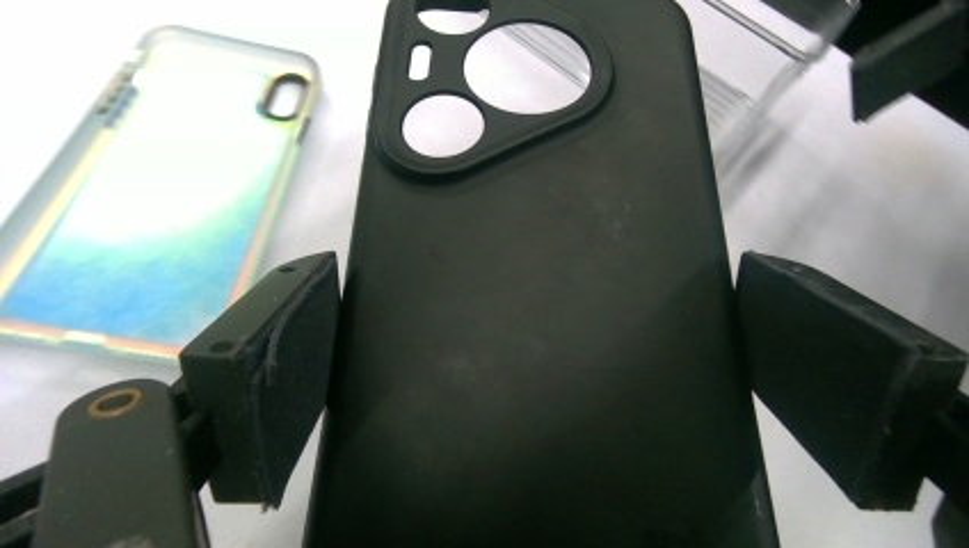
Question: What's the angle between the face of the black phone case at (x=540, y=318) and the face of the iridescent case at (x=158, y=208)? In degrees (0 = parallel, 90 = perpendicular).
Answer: 16°

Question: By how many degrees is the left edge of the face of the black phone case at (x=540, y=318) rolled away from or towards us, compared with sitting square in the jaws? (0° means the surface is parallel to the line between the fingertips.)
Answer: towards by 1°

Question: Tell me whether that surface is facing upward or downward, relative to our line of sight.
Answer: up

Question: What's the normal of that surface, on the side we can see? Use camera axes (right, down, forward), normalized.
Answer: (0.02, -0.37, -0.93)

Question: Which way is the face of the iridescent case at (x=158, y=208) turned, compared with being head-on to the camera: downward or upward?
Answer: up

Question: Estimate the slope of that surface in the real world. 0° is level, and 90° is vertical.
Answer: 0°

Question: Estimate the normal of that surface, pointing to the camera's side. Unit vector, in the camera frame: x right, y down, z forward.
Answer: (0.24, -0.51, -0.83)

